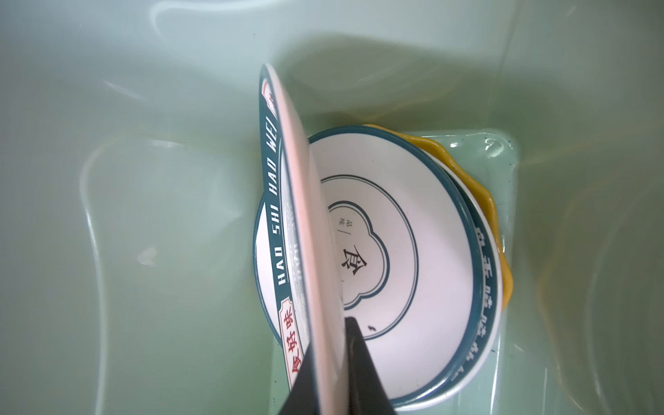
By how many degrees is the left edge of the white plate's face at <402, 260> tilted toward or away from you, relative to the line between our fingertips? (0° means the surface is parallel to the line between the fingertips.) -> Away by 27°
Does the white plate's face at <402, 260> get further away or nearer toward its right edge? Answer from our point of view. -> Nearer
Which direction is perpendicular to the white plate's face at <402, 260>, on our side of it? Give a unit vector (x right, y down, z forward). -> x=-0.46, y=0.00, z=-0.89
